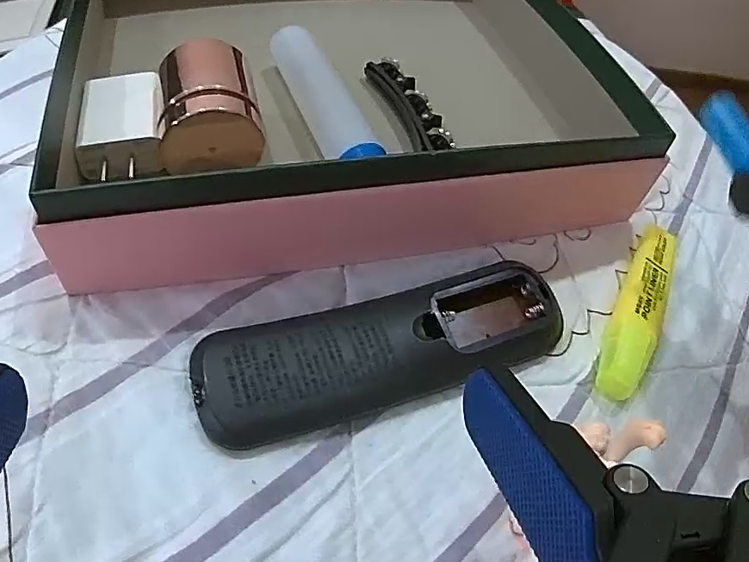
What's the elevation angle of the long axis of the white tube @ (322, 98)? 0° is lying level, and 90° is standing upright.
1 degree.

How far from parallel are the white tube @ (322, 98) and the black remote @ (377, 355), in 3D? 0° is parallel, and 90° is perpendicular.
90 degrees.

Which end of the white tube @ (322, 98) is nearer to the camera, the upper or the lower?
Lower.

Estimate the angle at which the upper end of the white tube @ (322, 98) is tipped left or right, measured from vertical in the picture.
Left by 31 degrees.

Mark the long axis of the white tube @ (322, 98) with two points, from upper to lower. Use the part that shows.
(280, 29) and (363, 167)

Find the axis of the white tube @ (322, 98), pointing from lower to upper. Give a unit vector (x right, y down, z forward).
(-0.39, -0.81, 0.44)

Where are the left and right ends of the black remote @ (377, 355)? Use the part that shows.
(193, 406) and (556, 290)

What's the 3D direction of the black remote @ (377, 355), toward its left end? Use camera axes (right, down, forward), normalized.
(-0.90, 0.25, -0.35)

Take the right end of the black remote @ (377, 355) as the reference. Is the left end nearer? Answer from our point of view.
Yep.

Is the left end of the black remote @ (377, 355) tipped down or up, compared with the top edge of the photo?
Down.

